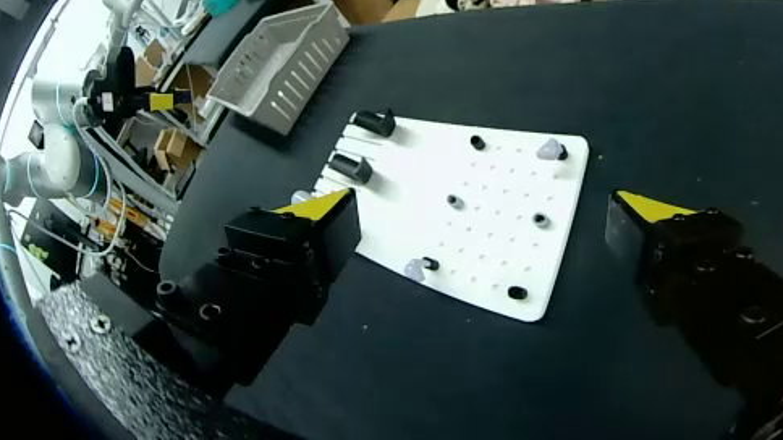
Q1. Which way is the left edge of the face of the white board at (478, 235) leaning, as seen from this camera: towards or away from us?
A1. Away from us

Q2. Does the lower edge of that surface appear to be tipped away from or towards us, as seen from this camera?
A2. Towards us

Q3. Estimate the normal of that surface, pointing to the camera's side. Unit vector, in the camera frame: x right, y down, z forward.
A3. [-0.58, -0.31, -0.75]

